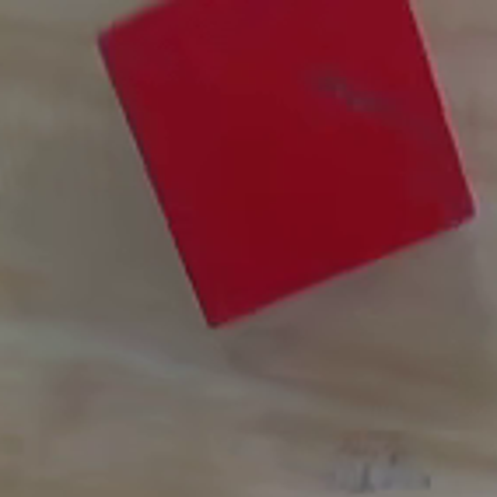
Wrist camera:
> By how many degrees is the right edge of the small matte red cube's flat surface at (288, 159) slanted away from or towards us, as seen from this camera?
towards us by 2 degrees
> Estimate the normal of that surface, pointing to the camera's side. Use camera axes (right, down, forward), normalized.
(-0.07, 0.02, -1.00)
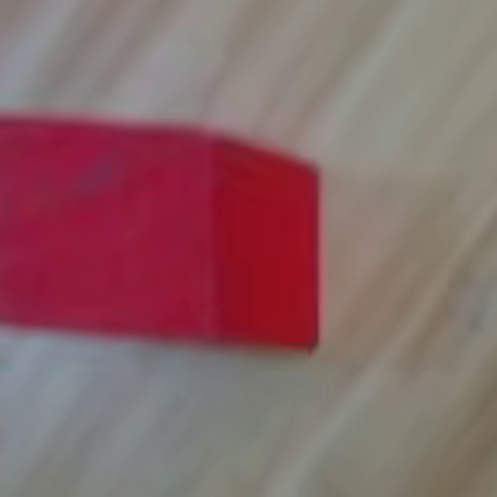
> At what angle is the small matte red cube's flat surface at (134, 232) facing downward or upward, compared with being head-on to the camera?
upward by 7 degrees
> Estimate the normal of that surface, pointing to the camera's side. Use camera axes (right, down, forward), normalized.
(-0.47, -0.10, -0.88)
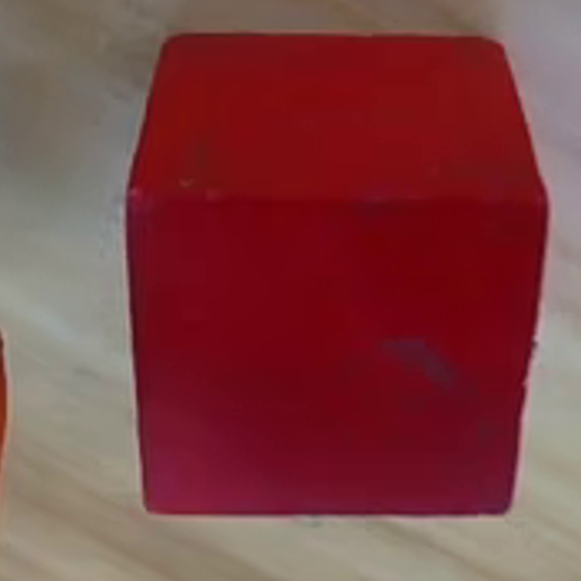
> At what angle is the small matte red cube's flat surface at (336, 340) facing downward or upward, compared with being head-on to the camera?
downward by 34 degrees
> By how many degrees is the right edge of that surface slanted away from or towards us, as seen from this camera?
away from us by 3 degrees
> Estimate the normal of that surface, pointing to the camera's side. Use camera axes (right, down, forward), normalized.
(0.01, 0.53, -0.85)
